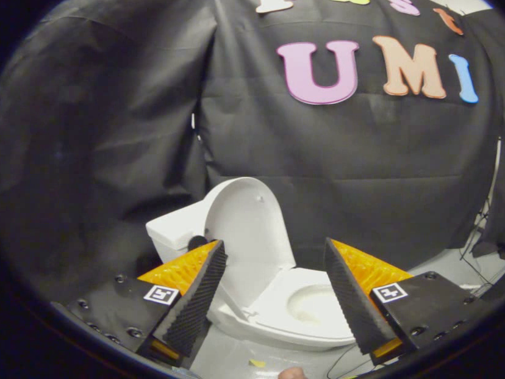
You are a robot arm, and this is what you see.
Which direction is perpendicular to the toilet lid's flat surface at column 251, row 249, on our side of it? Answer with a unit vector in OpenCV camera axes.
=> [0.81, -0.01, -0.59]
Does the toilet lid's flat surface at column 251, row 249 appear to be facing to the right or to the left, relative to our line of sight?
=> To the right.
